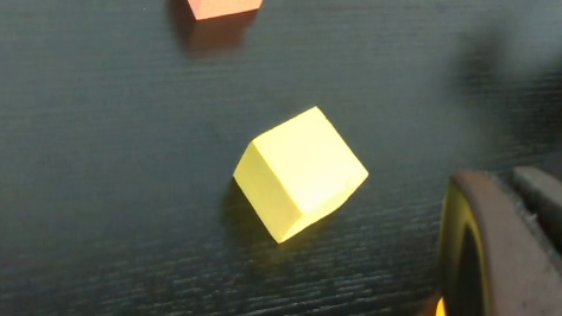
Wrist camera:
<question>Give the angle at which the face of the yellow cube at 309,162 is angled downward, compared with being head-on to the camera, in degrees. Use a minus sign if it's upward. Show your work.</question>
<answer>Normal (right, down, forward): [0.24, -0.43, -0.87]
Result: -26</answer>
